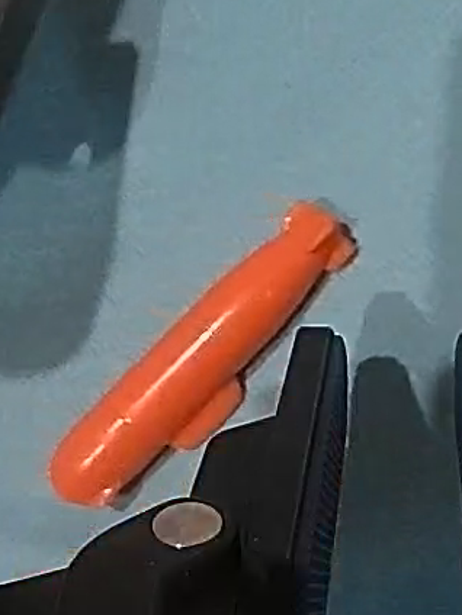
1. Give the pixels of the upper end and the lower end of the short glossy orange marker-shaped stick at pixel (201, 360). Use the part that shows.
(338, 219) and (64, 499)
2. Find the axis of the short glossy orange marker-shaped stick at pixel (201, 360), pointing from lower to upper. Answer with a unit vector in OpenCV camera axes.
x=0.70, y=-0.72, z=-0.04
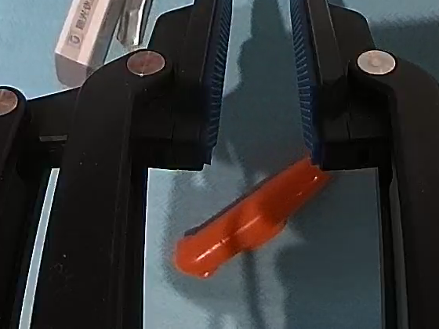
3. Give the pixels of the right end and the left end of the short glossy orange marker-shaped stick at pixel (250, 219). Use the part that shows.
(321, 166) and (176, 267)
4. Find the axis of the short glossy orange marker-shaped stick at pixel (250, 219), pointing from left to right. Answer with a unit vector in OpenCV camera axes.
x=0.76, y=-0.61, z=-0.22
